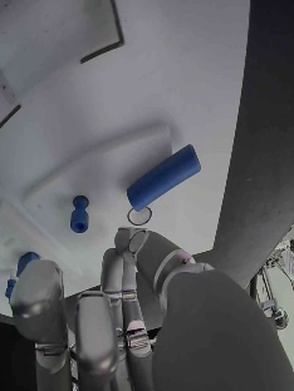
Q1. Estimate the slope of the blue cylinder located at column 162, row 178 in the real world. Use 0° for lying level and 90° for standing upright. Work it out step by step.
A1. Ends: right column 196, row 155; left column 130, row 203
Axis, left to right (right, down, forward): x=0.80, y=-0.52, z=-0.29
Up: x=0.20, y=0.68, z=-0.71
Result: 1°

